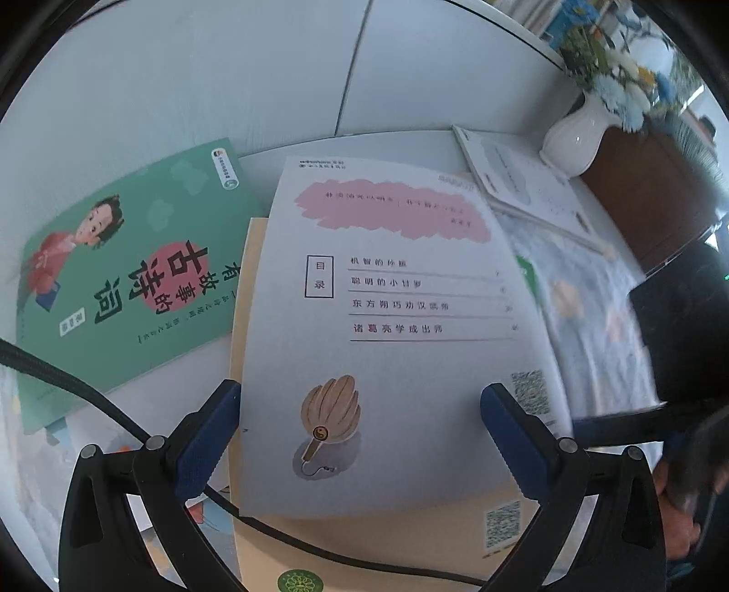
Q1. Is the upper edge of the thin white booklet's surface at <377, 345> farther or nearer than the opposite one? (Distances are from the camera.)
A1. farther

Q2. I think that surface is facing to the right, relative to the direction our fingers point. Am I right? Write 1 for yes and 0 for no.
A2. 1

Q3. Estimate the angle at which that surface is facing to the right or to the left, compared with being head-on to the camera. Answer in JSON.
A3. {"direction": "right", "degrees": 13}

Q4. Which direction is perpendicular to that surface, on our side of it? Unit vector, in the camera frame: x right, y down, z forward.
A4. [0.17, -0.48, -0.86]

